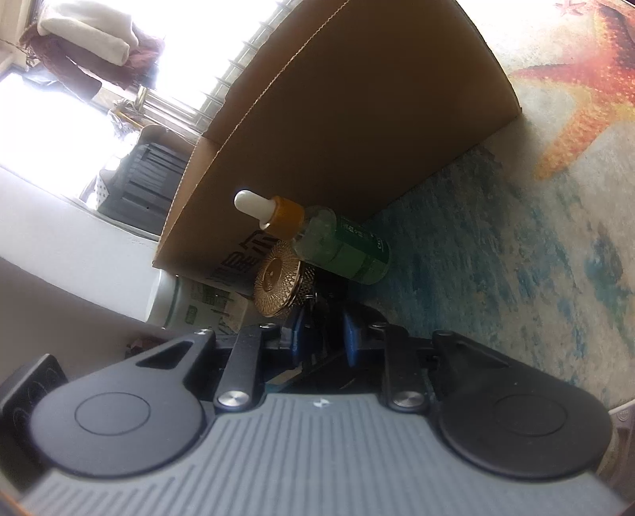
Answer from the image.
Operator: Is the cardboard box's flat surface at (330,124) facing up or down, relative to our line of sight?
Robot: down
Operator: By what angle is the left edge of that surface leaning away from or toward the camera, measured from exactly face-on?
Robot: 7° toward
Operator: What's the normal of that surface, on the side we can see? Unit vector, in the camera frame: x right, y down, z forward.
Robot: (0.07, 0.86, -0.51)
